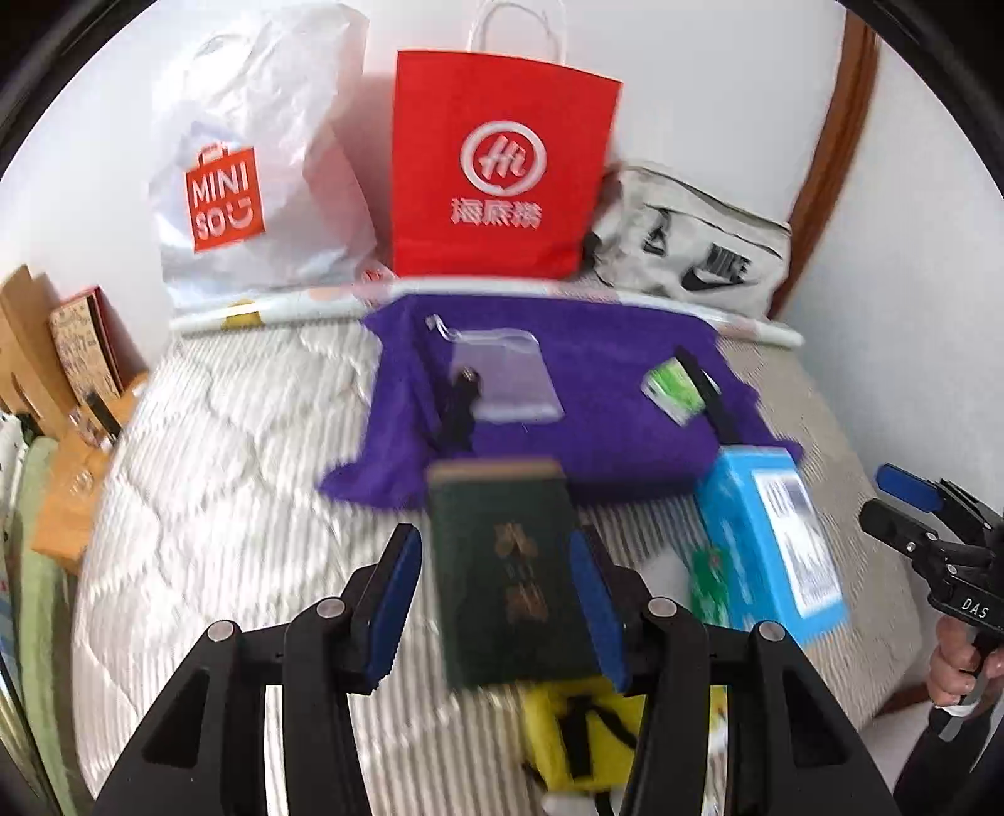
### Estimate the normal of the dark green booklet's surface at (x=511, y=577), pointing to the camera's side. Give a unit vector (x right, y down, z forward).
[0.13, -0.66, -0.74]

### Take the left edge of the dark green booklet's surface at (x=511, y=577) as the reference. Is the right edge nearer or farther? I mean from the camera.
farther

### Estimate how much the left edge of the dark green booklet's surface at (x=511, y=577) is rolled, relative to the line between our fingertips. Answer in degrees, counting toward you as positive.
6

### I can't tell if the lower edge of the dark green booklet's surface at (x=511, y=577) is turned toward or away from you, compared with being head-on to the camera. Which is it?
toward

